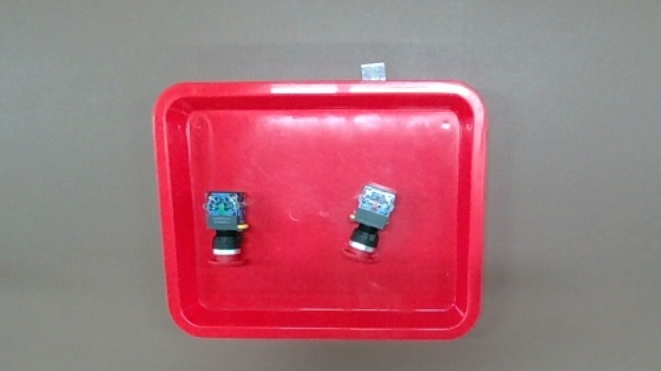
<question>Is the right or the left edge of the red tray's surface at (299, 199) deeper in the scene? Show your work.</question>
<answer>Normal (right, down, forward): x=-0.11, y=0.04, z=-0.99
Result: The left edge</answer>
